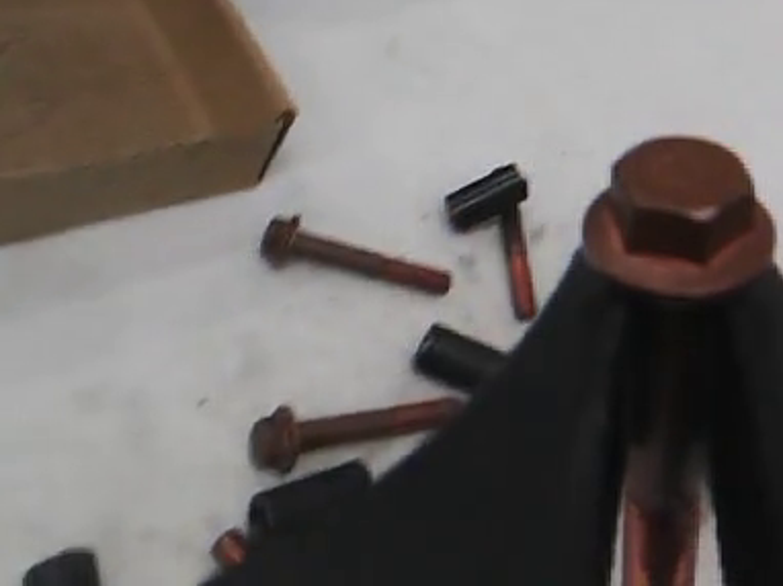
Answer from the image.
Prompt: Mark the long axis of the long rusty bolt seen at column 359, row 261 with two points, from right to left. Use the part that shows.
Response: column 450, row 285 and column 263, row 235

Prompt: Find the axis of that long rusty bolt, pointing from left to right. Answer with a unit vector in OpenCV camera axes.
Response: [0.93, 0.27, 0.27]

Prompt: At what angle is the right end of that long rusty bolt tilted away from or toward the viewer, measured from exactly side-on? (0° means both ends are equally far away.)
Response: away from the viewer by 13 deg

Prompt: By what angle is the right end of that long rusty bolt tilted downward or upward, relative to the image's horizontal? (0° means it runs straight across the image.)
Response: downward by 15 deg

